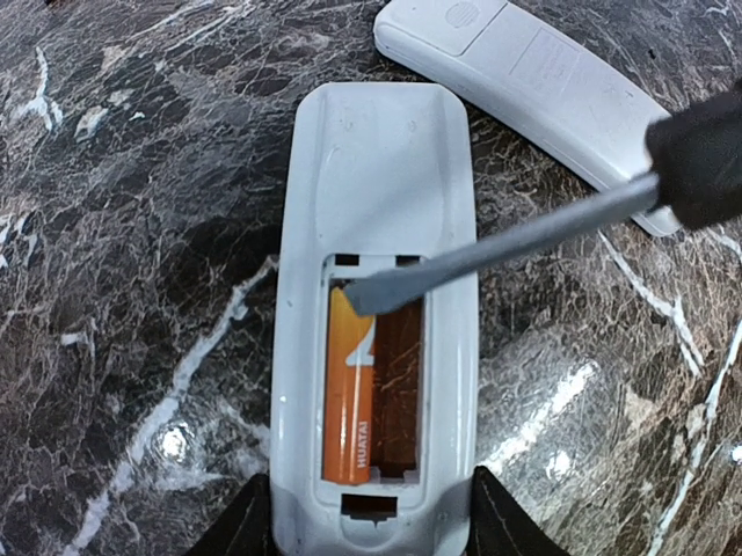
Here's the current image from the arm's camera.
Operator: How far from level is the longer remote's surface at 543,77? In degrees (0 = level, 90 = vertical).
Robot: 2 deg
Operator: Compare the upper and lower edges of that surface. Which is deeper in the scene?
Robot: Upper
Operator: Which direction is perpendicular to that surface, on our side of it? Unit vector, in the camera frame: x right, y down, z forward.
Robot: x=0.06, y=-0.22, z=-0.97
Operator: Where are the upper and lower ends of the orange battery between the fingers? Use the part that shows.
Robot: 351,288 and 345,483
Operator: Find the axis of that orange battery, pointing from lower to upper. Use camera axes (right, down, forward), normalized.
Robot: x=0.02, y=-0.98, z=0.21
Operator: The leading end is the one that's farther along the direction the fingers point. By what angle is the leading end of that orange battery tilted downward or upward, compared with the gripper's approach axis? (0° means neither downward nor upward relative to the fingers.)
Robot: 54 deg up
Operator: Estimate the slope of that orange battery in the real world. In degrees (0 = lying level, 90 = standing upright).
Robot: 2 deg
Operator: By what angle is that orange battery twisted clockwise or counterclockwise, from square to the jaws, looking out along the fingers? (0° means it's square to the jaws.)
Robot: 3 deg CW
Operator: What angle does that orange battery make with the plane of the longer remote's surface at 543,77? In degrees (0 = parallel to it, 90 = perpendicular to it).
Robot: 1 deg
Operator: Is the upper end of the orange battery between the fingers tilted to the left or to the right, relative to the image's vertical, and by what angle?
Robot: 2 deg right
